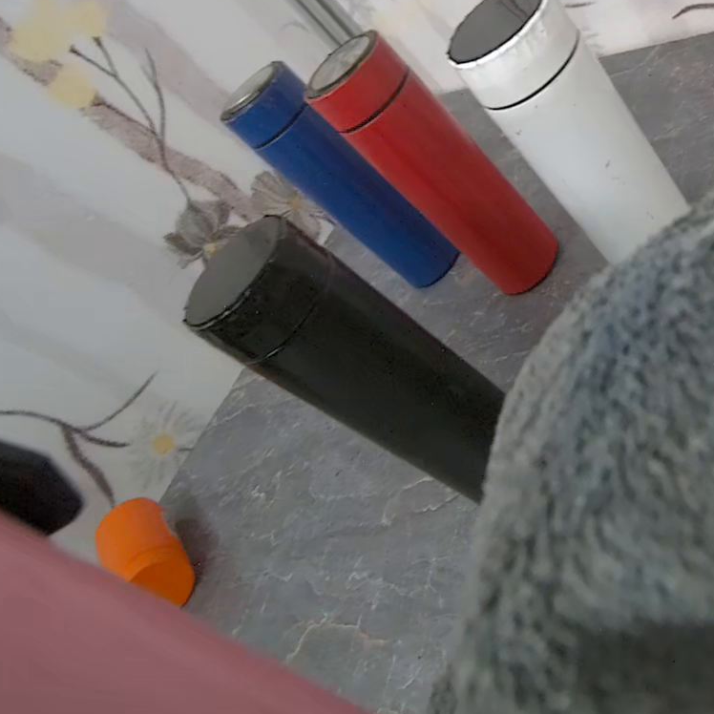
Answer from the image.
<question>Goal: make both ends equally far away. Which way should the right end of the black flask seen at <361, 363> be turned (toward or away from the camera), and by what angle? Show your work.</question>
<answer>Ends: right <501, 465>; left <211, 253>
Axis, left to right (right, down, forward): [0.71, 0.52, 0.48]
Result: turn it 31 degrees toward the camera</answer>
